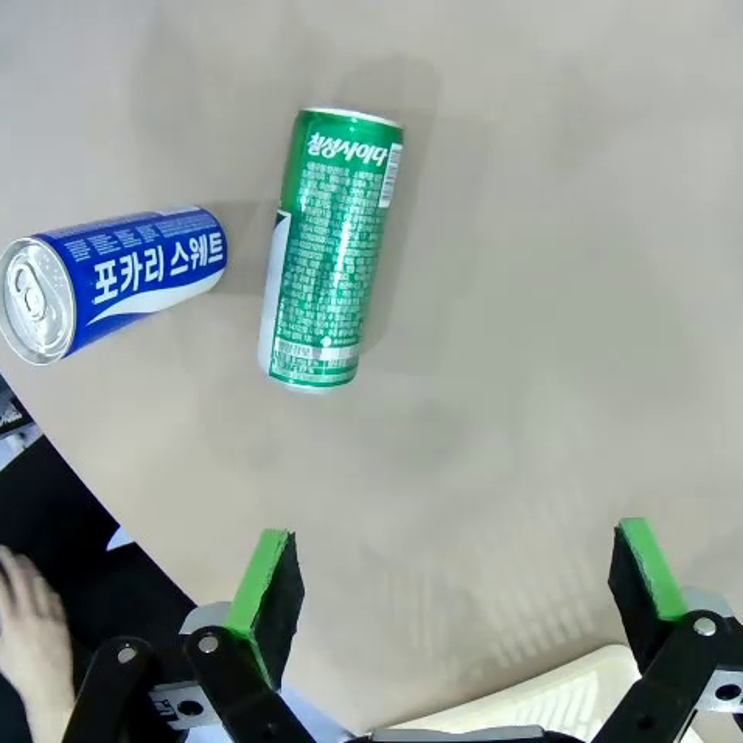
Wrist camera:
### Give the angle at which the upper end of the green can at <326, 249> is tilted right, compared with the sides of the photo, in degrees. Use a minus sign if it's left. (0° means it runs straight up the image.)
10

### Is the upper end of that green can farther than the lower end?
Nope

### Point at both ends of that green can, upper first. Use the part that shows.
<353, 111> and <304, 388>

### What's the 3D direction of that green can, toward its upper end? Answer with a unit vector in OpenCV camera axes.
x=0.17, y=-0.92, z=-0.36

